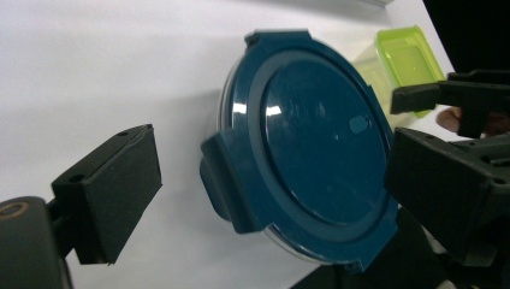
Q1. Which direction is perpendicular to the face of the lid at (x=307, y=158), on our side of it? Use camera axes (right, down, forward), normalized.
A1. x=0.54, y=-0.28, z=-0.80

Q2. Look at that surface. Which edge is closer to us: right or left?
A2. left

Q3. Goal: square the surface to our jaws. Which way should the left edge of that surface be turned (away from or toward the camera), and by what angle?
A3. turn it 32 degrees away from the camera

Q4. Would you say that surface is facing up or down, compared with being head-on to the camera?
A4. up

